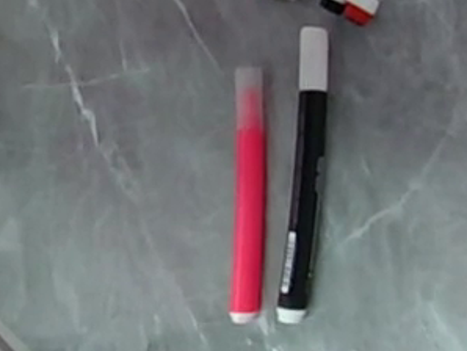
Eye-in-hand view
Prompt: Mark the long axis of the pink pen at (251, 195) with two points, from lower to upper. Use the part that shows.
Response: (245, 322) and (249, 67)

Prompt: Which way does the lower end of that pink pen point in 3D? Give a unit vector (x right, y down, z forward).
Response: [0.01, 0.99, -0.10]

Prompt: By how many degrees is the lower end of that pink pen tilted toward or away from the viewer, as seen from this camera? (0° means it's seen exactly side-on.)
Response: 4 deg toward.

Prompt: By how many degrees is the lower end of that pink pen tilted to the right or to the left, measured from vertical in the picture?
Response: 1 deg left.

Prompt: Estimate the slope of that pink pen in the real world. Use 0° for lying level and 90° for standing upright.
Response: 1 deg.

